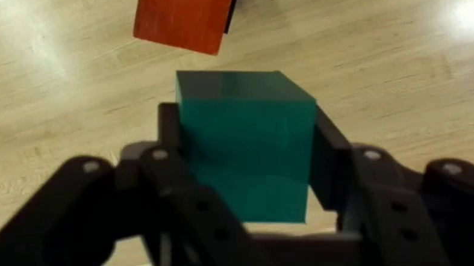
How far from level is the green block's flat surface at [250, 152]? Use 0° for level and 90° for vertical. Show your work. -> Normal (right, down, forward): x=0.12, y=0.31, z=-0.94
Up: x=-0.01, y=0.46, z=-0.89
Result: 12 deg.
